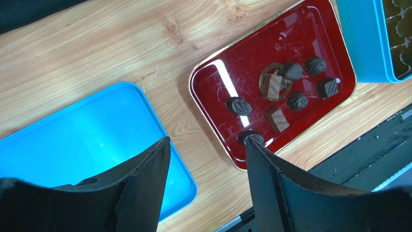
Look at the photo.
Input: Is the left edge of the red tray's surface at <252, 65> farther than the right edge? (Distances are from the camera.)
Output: No.
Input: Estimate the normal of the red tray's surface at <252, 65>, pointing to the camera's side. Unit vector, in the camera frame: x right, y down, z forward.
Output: [0.25, 0.14, -0.96]
